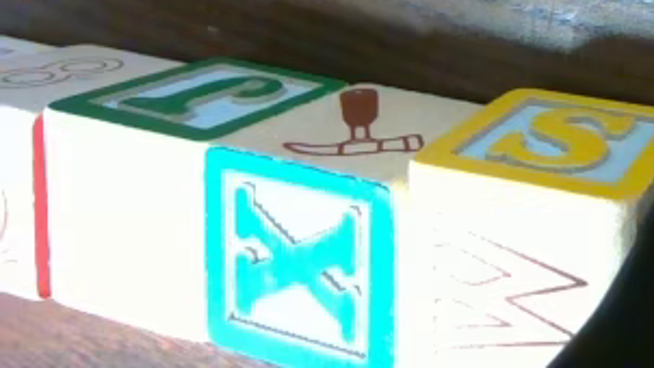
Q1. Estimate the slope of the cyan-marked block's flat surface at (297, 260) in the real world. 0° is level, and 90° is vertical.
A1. 2°

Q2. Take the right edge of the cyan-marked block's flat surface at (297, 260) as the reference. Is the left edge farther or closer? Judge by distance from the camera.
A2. Farther

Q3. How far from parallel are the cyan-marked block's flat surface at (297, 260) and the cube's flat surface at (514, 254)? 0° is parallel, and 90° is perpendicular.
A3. 2°

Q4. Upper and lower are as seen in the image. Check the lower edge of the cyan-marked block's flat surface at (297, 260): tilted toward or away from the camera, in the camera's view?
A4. Away from the camera

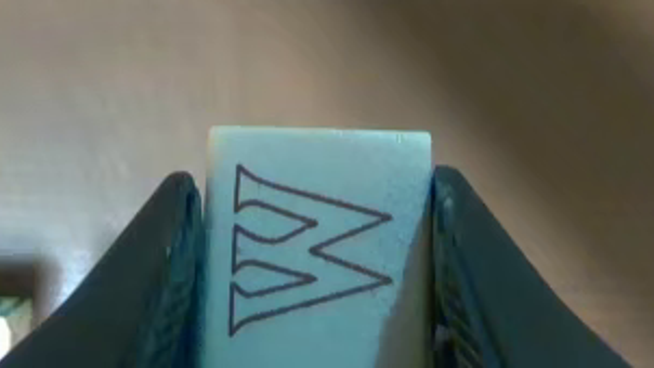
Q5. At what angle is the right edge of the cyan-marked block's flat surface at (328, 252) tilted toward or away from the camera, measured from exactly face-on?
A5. 3° away from the camera

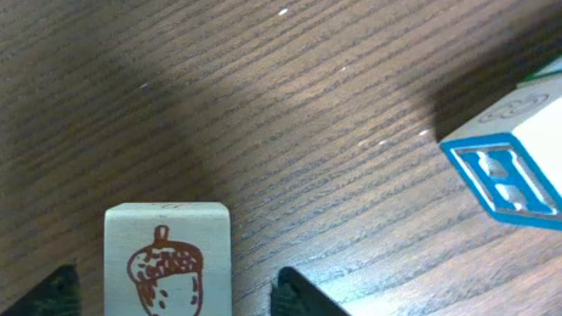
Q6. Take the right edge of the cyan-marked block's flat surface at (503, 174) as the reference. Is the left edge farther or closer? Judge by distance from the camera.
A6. Farther

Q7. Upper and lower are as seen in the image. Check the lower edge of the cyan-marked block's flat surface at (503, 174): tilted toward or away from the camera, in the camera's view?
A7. Away from the camera

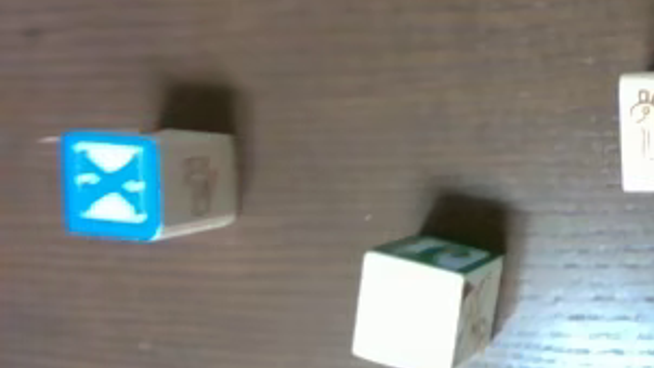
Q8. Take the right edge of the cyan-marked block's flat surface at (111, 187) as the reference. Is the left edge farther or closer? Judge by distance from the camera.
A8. Farther

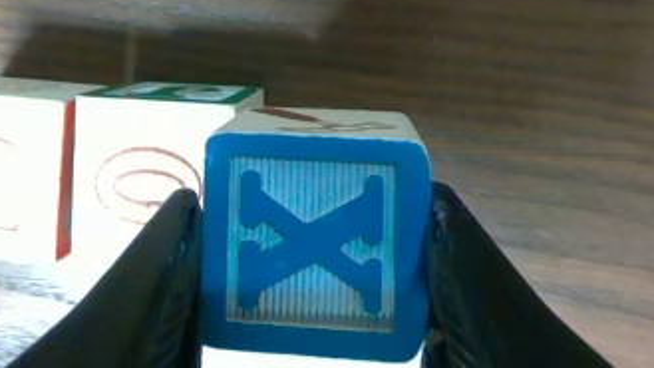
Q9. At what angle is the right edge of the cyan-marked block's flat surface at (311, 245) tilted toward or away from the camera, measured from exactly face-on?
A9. 3° toward the camera

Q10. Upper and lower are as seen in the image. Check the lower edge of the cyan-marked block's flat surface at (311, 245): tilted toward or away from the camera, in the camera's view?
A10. Away from the camera

